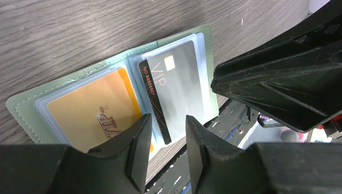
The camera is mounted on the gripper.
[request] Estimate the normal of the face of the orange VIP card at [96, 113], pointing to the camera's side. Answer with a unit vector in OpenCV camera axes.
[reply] (0.63, 0.19, -0.75)
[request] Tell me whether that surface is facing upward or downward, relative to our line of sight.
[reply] Downward.
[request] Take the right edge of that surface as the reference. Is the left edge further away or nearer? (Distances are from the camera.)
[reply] Nearer.
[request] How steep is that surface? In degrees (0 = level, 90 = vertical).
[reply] 5°.
